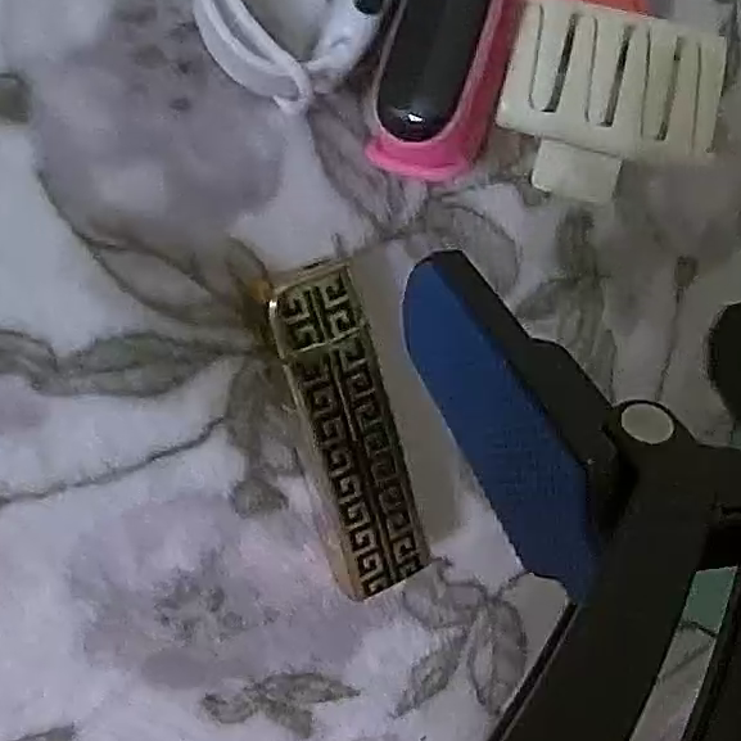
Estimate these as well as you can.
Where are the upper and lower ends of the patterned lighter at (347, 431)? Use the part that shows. (301, 269) and (388, 591)
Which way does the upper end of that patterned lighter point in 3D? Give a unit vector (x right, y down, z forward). [-0.27, -0.92, -0.30]
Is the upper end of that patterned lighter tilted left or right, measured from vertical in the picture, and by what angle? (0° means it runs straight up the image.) 15° left
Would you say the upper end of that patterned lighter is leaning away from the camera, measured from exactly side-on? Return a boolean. false
